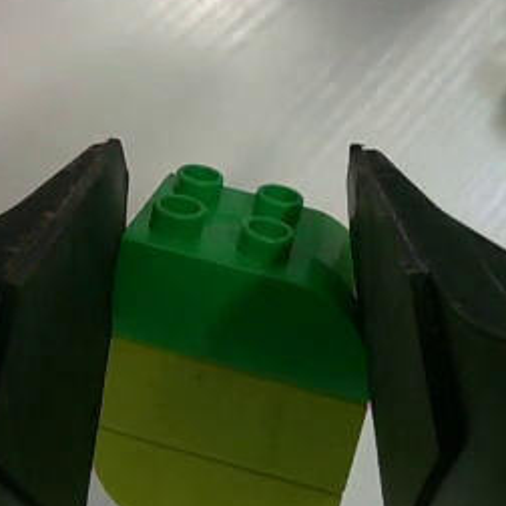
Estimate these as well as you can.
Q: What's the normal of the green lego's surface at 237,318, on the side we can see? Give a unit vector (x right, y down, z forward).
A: [-0.14, 0.37, -0.92]
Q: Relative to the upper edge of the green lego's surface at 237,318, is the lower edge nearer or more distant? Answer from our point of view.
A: More distant.
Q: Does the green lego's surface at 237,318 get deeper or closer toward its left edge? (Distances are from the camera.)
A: Deeper.
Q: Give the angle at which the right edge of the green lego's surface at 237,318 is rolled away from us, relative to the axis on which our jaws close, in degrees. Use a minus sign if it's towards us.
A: -7
